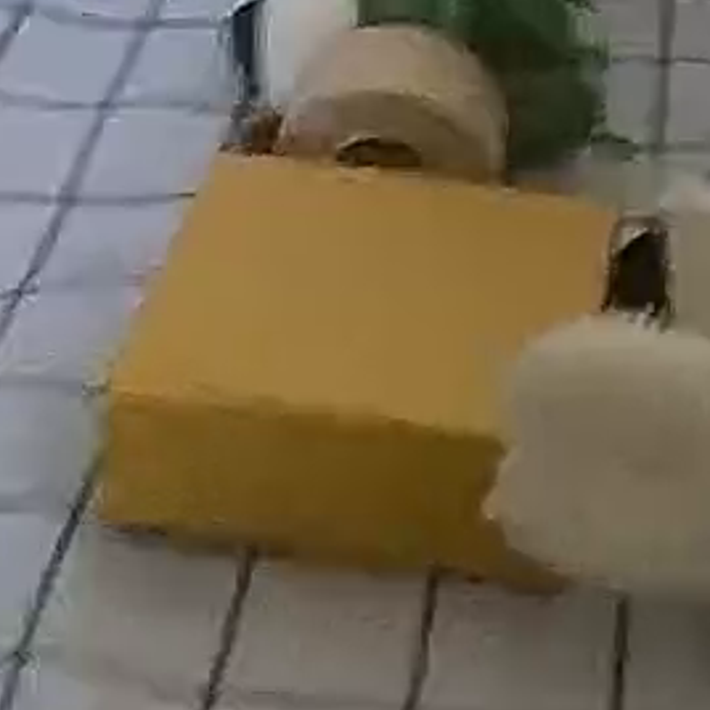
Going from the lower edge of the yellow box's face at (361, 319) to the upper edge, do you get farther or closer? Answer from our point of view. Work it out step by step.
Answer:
Normal (right, down, forward): x=0.03, y=-0.79, z=-0.61
Result: farther
